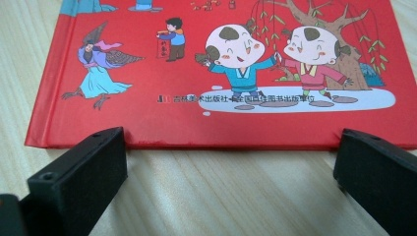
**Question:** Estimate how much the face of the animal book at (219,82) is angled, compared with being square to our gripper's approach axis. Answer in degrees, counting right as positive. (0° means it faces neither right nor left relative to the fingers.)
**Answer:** -1

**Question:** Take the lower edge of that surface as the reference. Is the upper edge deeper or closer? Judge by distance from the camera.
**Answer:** Deeper

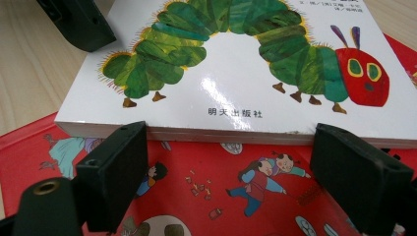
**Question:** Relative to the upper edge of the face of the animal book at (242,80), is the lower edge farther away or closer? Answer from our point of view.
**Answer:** Closer

